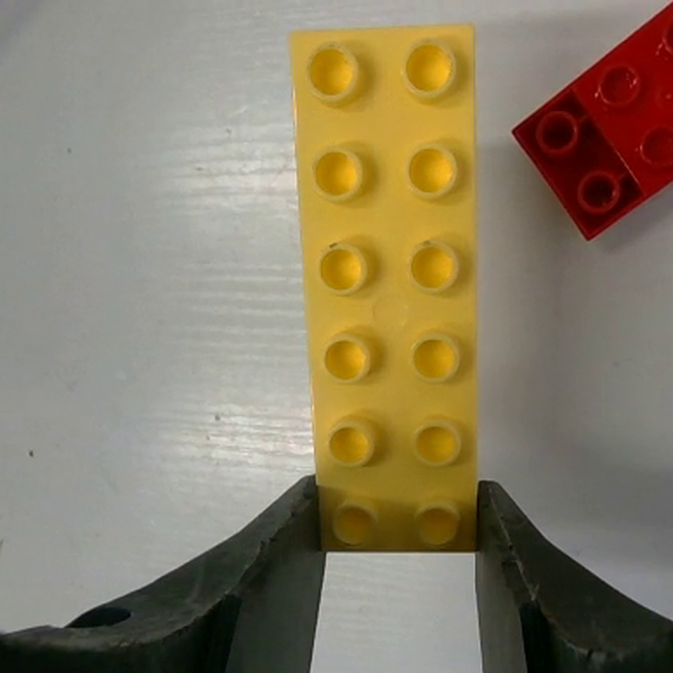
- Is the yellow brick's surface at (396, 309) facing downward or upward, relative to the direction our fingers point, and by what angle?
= 35 deg upward
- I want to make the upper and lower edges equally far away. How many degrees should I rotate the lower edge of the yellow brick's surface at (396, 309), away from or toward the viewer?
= turn it 6 deg toward the viewer
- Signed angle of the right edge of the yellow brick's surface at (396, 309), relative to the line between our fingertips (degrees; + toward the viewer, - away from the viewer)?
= 2
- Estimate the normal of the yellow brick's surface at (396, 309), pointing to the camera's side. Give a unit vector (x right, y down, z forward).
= [-0.18, 0.15, -0.97]
